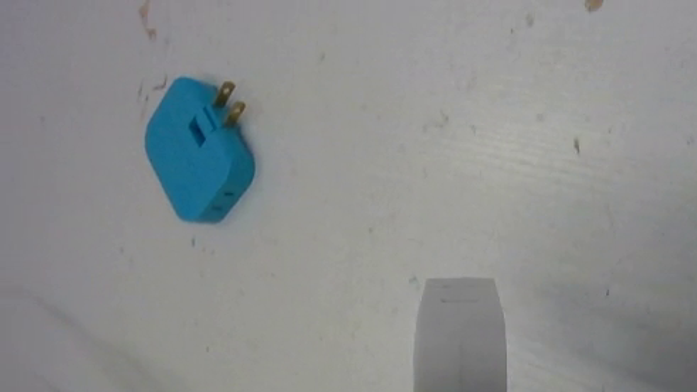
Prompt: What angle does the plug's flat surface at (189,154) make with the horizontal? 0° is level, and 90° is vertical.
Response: 2 degrees.

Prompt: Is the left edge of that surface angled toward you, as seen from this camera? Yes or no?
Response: No.

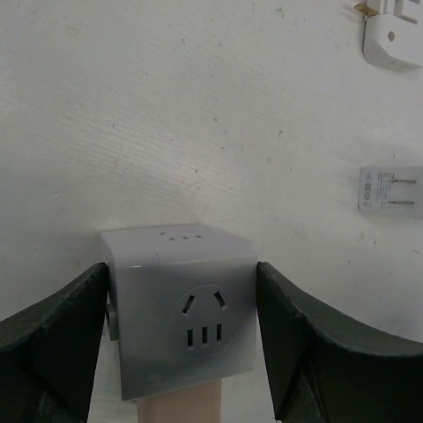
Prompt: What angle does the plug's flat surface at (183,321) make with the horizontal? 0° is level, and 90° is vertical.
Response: 1 degree.

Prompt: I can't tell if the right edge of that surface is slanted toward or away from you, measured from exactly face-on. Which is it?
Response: Away.

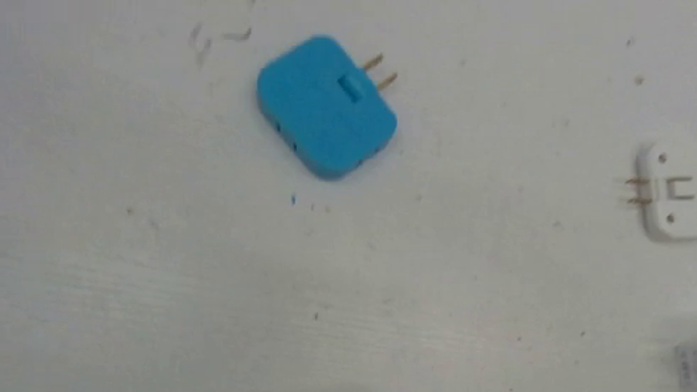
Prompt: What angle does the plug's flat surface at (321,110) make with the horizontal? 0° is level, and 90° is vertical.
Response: 1 degree.

